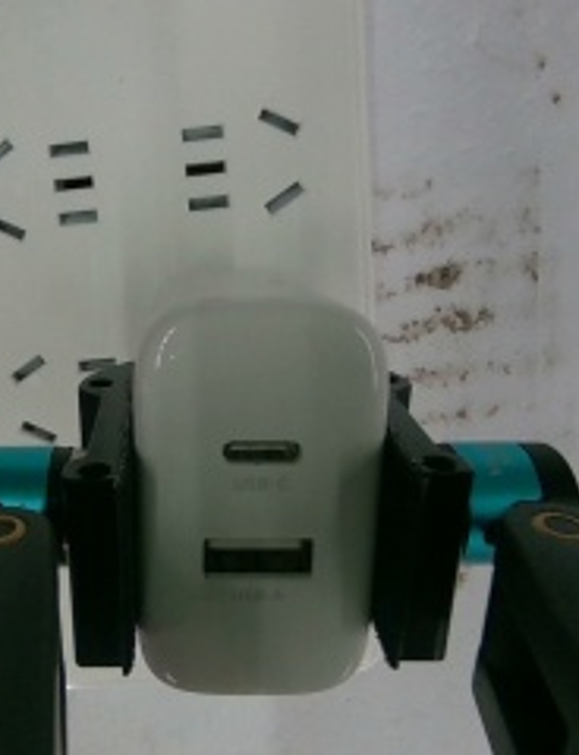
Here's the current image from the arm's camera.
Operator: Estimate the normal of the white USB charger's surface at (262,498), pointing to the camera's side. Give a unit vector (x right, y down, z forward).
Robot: x=0.17, y=0.22, z=-0.96
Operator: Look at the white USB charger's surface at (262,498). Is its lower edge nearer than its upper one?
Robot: no
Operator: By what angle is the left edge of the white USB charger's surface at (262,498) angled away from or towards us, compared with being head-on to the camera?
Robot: 8° towards us
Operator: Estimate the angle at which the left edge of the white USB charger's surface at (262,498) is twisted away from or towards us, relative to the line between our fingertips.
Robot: 1° away from us
